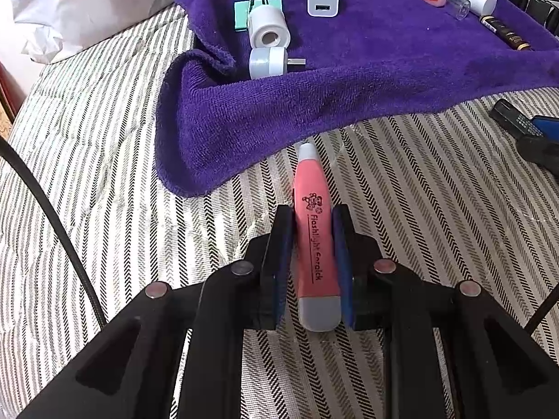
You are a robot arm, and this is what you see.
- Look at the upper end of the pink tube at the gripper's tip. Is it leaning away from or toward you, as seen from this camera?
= away from me
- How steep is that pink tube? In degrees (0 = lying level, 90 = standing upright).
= 4 degrees
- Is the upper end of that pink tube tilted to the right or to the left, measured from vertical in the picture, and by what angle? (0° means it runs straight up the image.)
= 4 degrees to the left
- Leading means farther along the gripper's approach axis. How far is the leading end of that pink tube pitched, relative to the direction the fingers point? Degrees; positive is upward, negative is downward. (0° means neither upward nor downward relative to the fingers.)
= 41
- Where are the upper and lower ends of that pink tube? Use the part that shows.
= (308,142) and (322,331)
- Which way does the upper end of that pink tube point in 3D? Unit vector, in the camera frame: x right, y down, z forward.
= [-0.01, -0.94, 0.34]
